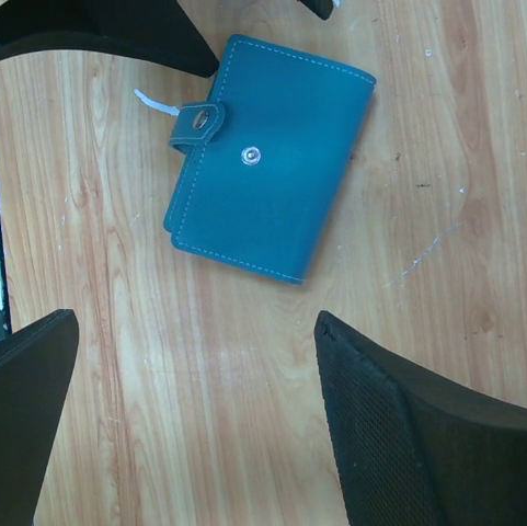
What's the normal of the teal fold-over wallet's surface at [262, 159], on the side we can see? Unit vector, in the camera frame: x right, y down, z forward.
x=0.06, y=0.04, z=-1.00
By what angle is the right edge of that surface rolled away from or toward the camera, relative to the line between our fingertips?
toward by 3 degrees
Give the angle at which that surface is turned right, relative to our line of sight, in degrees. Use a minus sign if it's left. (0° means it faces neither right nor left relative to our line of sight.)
3
